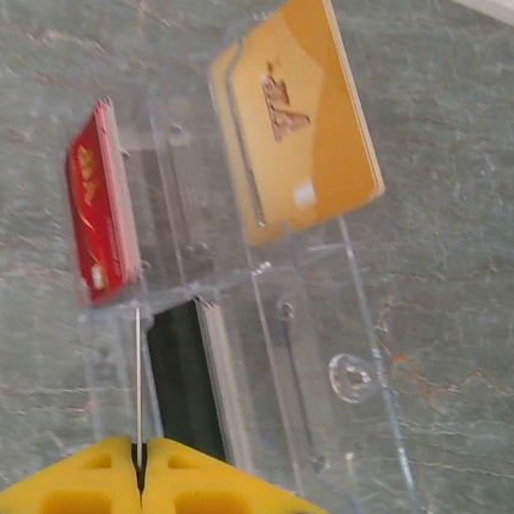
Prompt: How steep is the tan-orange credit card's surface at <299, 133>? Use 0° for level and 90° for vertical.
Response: 58°

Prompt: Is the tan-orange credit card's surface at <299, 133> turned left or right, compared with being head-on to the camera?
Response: Left

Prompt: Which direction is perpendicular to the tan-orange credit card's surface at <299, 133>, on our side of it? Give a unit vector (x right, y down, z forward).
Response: [-0.60, -0.01, -0.80]

